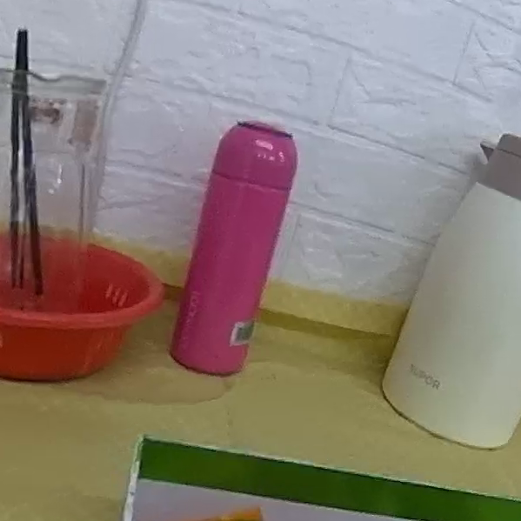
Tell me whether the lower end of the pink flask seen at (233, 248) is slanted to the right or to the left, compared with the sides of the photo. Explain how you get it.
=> Ends: lower (202, 372); upper (266, 125)
Result: To the left.
